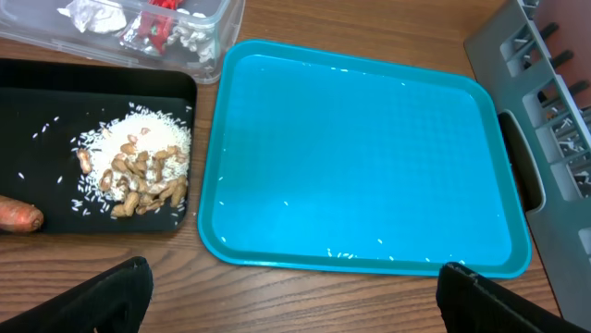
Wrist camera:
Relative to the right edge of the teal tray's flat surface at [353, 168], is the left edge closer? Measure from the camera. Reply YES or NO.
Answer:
YES
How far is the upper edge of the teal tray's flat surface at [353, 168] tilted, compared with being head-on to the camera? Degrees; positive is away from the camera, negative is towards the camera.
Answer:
23
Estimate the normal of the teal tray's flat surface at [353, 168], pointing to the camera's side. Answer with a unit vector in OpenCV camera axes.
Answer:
x=0.19, y=-0.37, z=-0.91
